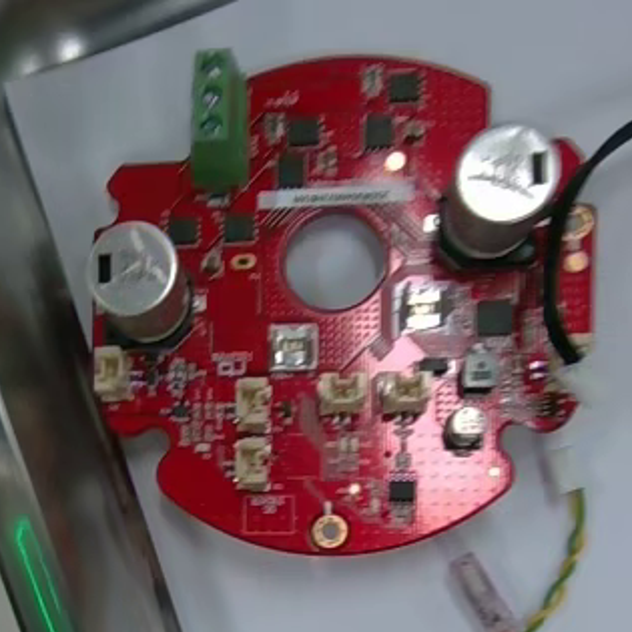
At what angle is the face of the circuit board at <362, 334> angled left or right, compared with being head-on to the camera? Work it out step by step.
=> Normal (right, down, forward): [-0.01, -0.35, -0.94]
Result: right by 3 deg
